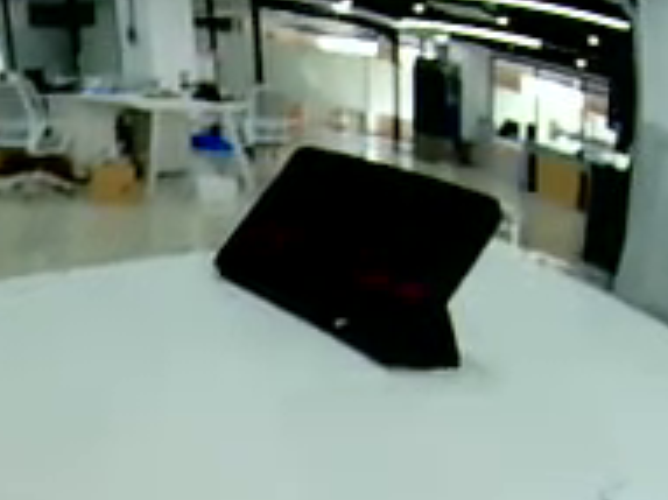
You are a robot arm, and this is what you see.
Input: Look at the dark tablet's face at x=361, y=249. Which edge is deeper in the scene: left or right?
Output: Left
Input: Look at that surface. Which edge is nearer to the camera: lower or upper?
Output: Lower
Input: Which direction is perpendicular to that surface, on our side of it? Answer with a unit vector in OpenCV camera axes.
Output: [-0.47, -0.57, -0.67]
